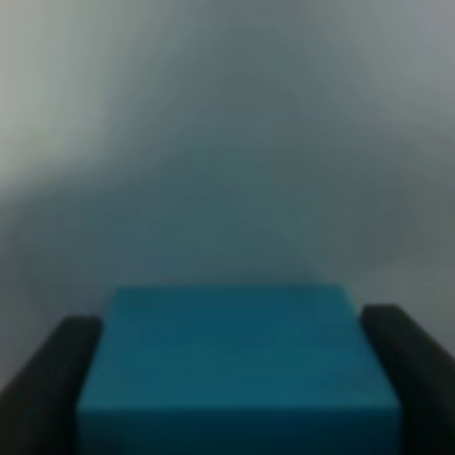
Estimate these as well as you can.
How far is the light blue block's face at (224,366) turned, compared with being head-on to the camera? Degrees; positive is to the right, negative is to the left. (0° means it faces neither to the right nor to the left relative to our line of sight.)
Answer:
2
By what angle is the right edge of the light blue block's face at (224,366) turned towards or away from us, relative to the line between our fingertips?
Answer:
0 degrees
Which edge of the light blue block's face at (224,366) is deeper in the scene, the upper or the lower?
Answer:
the upper edge
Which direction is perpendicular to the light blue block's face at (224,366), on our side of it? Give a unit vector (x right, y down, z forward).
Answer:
[0.01, -0.93, -0.36]
